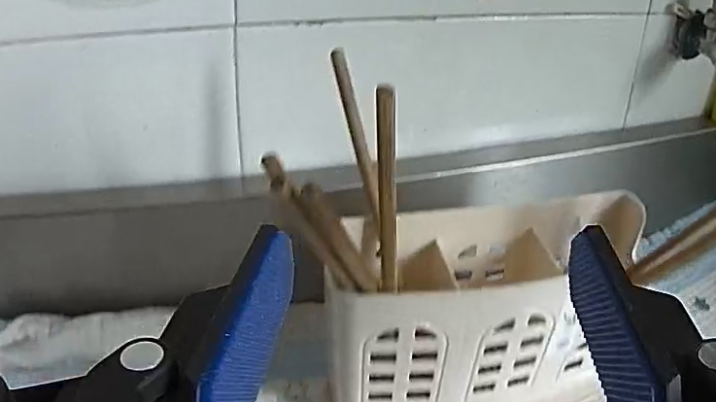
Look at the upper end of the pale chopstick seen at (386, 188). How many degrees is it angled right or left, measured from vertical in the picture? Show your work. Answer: Ends: upper (385, 84); lower (388, 291)
Result: 1 deg left
